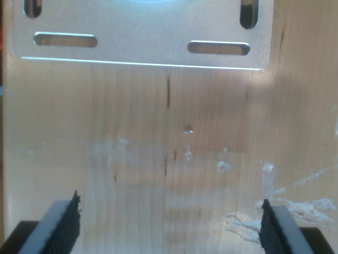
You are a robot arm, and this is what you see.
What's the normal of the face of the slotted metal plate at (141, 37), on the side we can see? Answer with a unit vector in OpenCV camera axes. x=-0.02, y=0.16, z=-0.99
